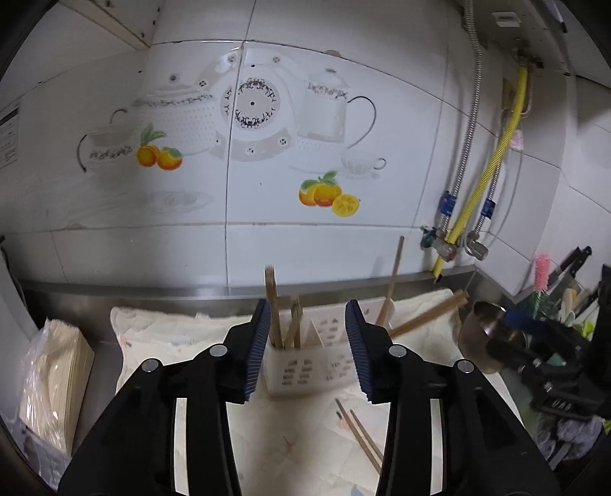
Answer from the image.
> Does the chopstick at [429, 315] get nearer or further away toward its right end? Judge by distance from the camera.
nearer
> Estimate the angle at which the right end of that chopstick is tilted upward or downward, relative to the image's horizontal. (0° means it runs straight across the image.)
28° up
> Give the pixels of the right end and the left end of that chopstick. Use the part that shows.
[467, 294] and [389, 335]
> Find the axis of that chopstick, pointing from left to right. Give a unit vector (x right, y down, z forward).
[0.67, -0.53, -0.51]
